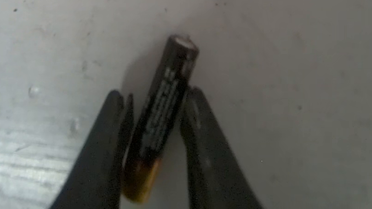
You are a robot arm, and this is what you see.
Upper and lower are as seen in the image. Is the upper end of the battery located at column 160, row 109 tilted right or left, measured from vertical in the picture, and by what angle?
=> right by 20 degrees
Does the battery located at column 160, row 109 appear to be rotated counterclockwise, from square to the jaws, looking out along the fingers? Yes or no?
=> no
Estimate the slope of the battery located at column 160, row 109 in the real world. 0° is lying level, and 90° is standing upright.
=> 2 degrees
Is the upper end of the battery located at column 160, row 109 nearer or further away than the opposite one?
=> nearer
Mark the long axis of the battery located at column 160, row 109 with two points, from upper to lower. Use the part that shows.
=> column 186, row 36 and column 128, row 199
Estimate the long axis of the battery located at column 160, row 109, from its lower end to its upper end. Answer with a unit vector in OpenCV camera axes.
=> x=0.38, y=-0.85, z=-0.36
